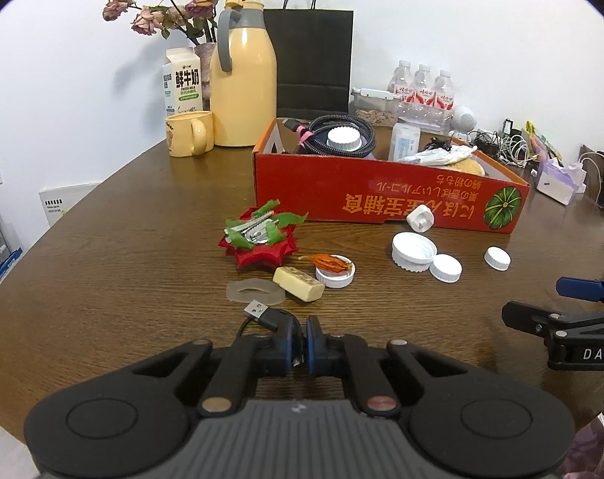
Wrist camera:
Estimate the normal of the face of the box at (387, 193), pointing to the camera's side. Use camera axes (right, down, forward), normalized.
(0.01, 0.59, -0.81)

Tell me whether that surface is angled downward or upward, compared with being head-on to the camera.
Downward.

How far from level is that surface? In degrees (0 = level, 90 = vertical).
87 degrees.

